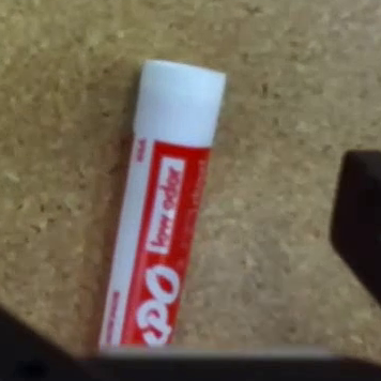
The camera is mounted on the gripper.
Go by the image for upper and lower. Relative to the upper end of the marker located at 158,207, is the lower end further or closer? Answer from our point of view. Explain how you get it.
Ends: lower 129,356; upper 187,65
Axis, upper to lower (right, down, forward): x=-0.21, y=0.97, z=0.15
Result: Further.
